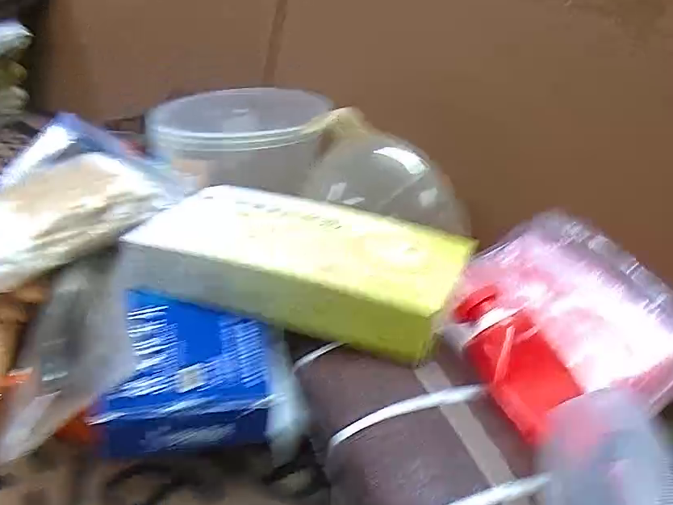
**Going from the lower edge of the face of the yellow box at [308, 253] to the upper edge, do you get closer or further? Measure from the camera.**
Further

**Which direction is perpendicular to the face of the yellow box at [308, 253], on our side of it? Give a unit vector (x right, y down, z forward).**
(0.12, -0.88, -0.46)

